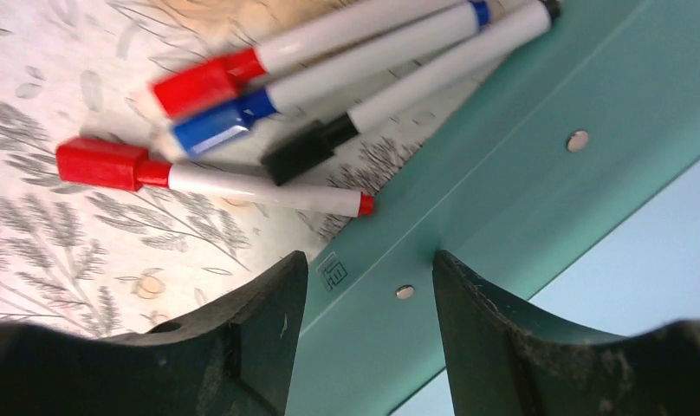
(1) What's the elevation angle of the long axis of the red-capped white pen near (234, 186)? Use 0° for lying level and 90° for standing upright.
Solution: 2 degrees
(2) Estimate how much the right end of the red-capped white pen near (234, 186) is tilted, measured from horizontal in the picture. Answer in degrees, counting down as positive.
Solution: 9
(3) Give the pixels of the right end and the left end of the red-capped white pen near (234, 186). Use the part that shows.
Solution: (373, 209) and (55, 158)
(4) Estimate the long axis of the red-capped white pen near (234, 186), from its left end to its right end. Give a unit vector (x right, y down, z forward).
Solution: x=0.98, y=0.16, z=0.14
